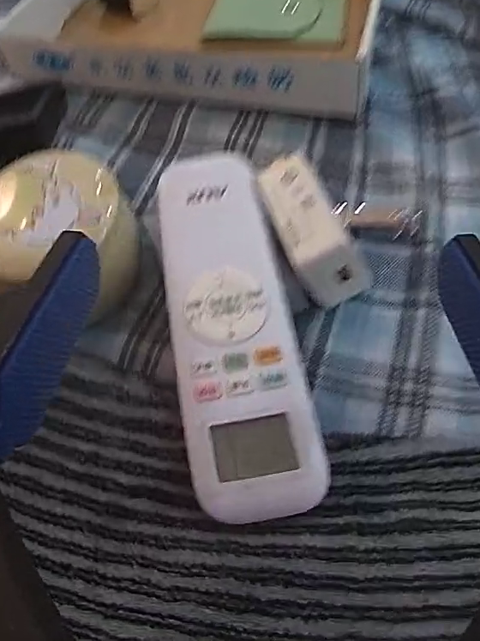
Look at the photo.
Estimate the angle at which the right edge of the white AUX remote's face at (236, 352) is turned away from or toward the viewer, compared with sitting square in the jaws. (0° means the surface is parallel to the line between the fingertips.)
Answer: 5° toward the viewer
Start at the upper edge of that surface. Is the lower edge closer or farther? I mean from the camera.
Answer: Closer
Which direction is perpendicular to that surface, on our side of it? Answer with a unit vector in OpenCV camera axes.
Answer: x=-0.12, y=-0.40, z=-0.91
